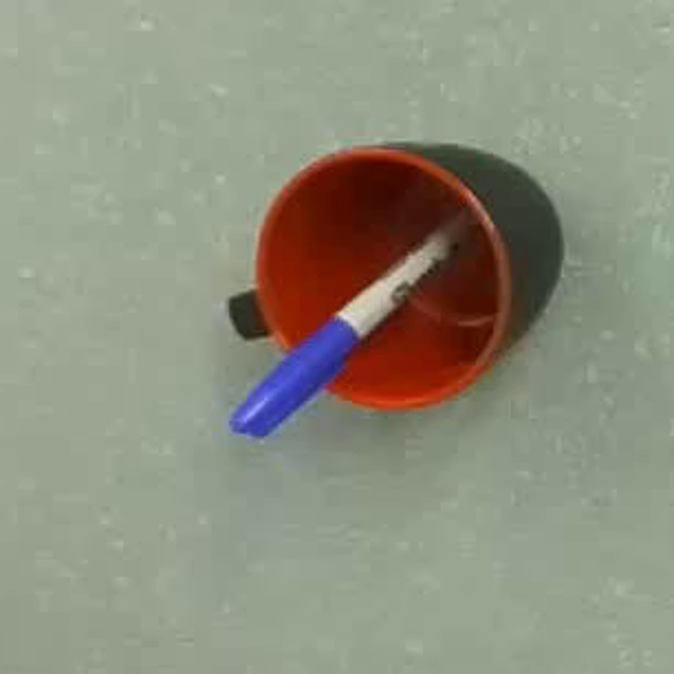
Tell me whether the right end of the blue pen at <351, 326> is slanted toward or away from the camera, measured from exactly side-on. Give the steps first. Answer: Ends: right <461, 223>; left <237, 433>
Axis, left to right (right, down, forward): x=0.66, y=-0.66, z=0.37
Result: away
